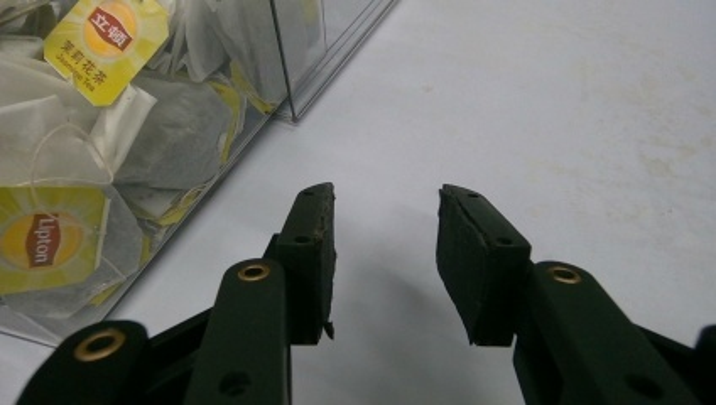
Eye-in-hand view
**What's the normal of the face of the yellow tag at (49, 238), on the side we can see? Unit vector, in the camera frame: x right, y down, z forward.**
x=0.77, y=0.39, z=-0.51

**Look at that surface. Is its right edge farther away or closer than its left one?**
farther away

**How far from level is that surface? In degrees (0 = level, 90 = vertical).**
81°

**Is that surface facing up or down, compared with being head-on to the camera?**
down

